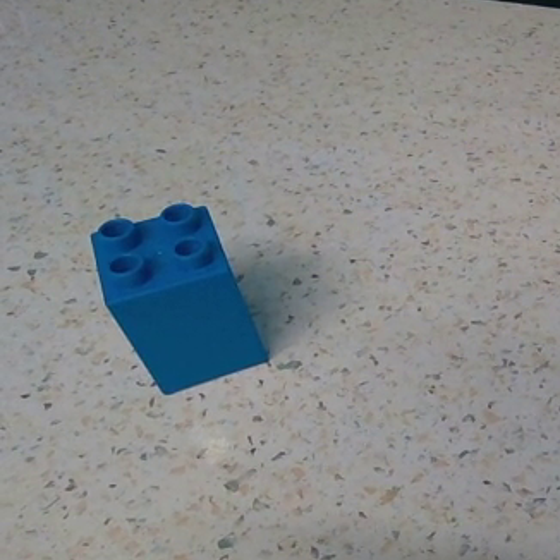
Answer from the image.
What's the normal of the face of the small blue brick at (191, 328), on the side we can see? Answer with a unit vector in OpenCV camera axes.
[0.23, 0.60, -0.77]
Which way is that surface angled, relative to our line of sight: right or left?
Right
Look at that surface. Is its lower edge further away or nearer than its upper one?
Further away
